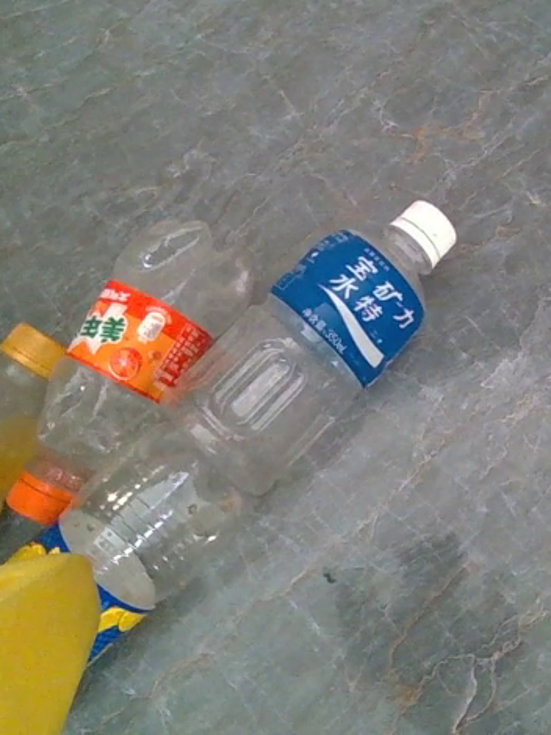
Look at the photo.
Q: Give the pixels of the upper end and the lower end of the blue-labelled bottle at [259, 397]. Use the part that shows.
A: [430, 202] and [57, 628]
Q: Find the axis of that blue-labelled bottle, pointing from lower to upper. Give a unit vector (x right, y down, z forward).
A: x=0.65, y=-0.76, z=0.01
